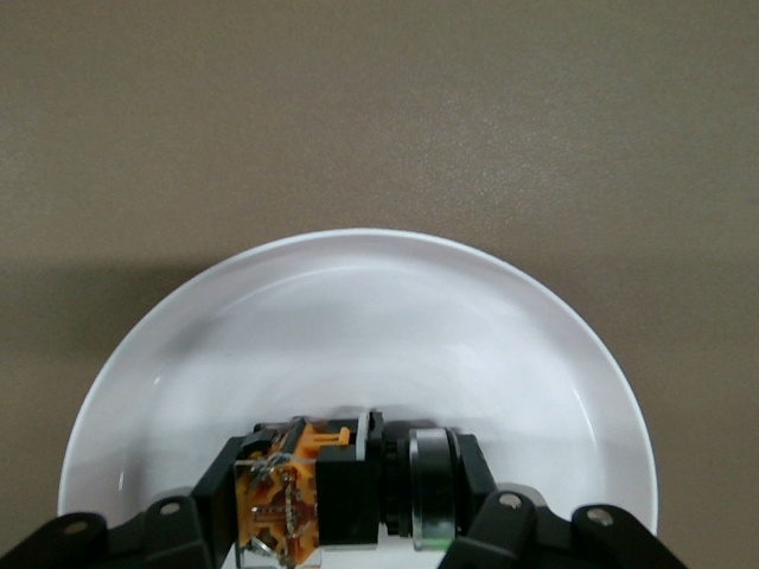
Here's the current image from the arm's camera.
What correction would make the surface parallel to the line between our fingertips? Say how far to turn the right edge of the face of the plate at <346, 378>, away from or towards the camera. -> turn it towards the camera by 3 degrees
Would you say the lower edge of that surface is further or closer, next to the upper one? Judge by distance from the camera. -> further
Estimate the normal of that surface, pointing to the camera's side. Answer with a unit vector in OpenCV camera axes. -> (0.05, 0.10, -0.99)
